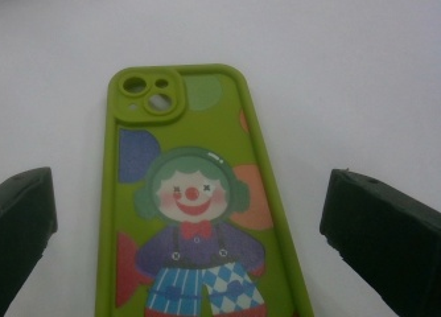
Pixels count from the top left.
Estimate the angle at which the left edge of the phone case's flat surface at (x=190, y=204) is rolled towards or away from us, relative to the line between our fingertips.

Away by 2°

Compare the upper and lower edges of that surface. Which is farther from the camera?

Upper

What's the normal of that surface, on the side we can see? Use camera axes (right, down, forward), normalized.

x=0.15, y=-0.52, z=-0.84

